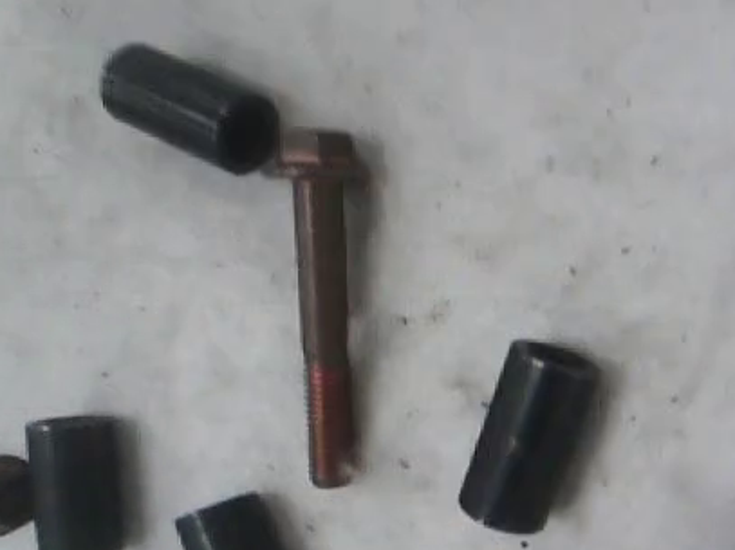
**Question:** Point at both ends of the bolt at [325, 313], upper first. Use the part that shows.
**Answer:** [317, 131] and [333, 487]

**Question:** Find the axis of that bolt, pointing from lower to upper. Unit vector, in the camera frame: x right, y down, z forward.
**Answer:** (-0.02, -1.00, -0.08)

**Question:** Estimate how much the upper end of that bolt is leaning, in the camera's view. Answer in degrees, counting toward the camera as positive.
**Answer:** 7

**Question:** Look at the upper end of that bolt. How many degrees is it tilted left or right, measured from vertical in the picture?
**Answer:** left by 3 degrees

